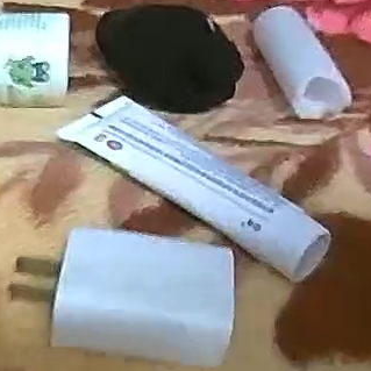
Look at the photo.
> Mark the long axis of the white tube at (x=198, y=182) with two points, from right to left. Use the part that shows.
(x=318, y=265) and (x=73, y=106)
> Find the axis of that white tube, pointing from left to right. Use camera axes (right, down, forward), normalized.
x=0.71, y=0.47, z=-0.52
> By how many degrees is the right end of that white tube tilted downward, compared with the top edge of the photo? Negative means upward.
33
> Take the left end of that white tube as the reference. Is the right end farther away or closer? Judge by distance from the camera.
Closer.
